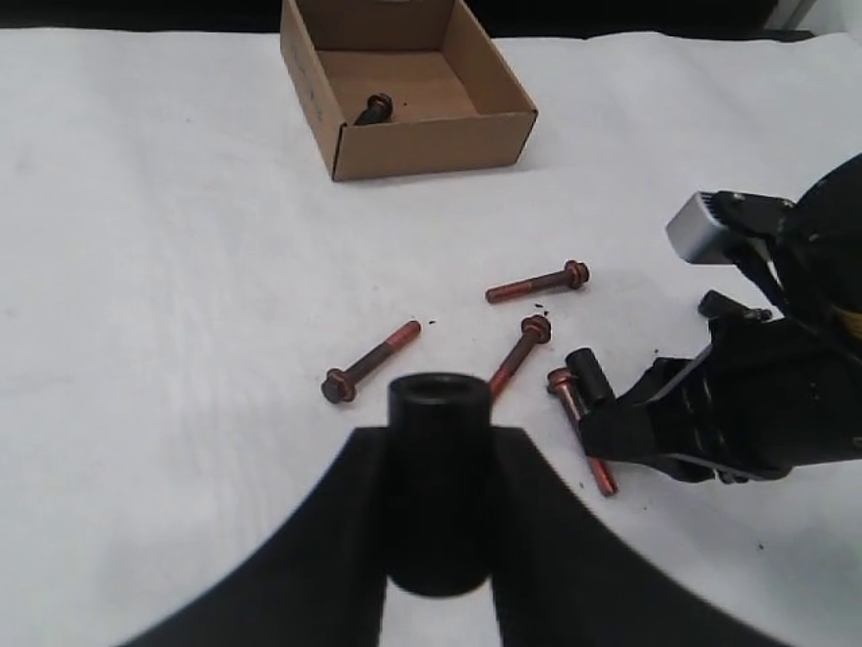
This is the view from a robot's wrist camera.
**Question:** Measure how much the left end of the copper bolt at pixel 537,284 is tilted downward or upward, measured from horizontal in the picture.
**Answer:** down by 14°

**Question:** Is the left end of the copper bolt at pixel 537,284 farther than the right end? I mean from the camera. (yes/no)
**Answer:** no

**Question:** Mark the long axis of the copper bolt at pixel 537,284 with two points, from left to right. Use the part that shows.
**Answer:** 486,297 and 589,271

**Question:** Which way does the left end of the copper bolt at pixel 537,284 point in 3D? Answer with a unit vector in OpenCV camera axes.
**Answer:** x=-0.90, y=0.24, z=-0.37

